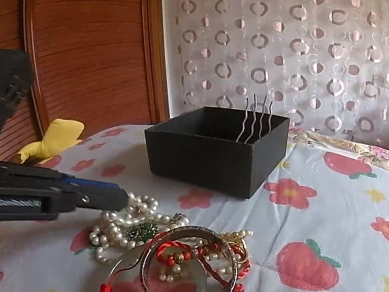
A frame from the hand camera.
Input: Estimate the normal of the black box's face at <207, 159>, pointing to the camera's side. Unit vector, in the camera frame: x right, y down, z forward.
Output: (-0.55, 0.35, -0.76)
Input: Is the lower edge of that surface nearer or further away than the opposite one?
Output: further away
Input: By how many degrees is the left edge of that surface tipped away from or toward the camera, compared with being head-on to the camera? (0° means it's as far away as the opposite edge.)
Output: 34° away from the camera
